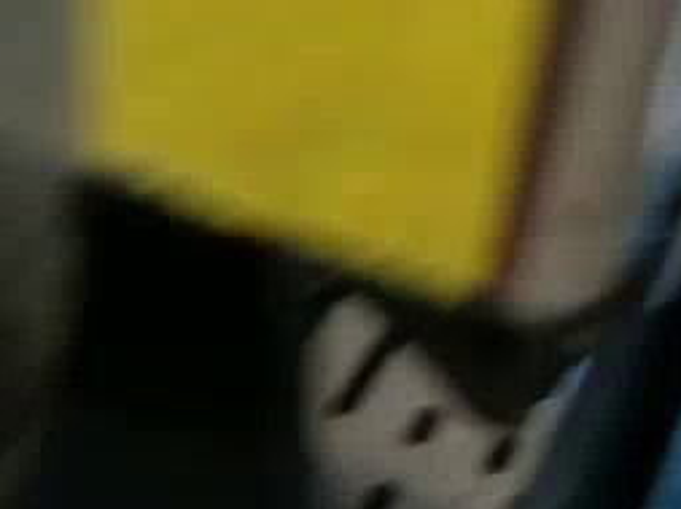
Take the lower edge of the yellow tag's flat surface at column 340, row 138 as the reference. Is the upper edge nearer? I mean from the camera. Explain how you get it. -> Normal (right, down, forward): x=-0.35, y=0.54, z=-0.76
Result: yes
